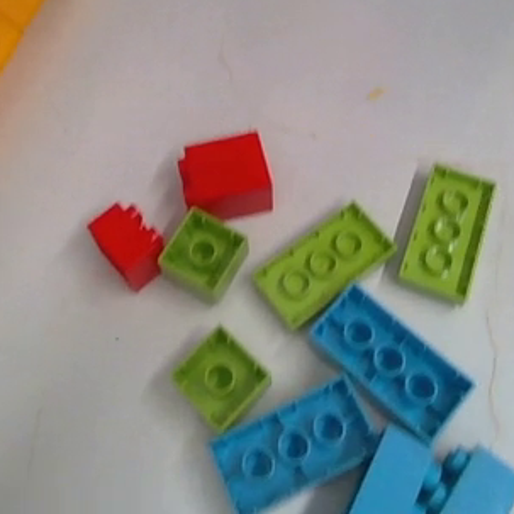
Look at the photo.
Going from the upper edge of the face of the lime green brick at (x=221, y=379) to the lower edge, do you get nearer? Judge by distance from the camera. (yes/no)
yes
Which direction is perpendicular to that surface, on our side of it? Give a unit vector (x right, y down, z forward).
x=-0.06, y=-0.34, z=-0.94
